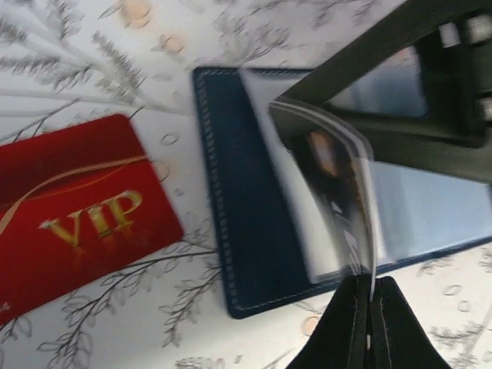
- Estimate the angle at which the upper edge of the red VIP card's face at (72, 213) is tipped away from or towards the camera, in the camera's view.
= 7° away from the camera
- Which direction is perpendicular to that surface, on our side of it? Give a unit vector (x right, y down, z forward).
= [0.18, -0.17, -0.97]
